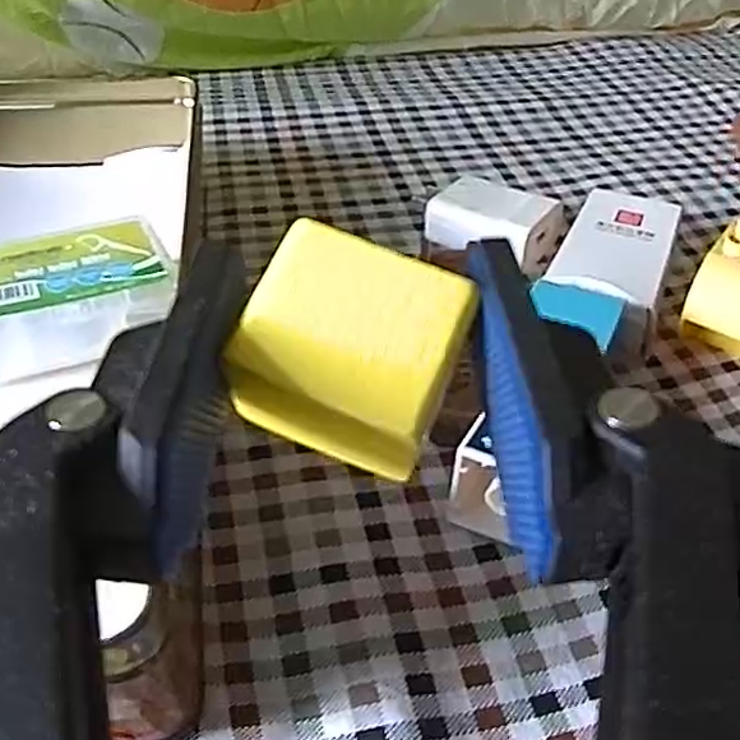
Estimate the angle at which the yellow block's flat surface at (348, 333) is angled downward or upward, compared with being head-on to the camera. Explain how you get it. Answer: Normal (right, down, forward): x=0.02, y=-0.30, z=-0.95
Result: 20° upward
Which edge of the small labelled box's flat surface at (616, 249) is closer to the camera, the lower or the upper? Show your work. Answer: Normal (right, down, forward): x=0.03, y=-0.74, z=-0.67
Result: the lower edge
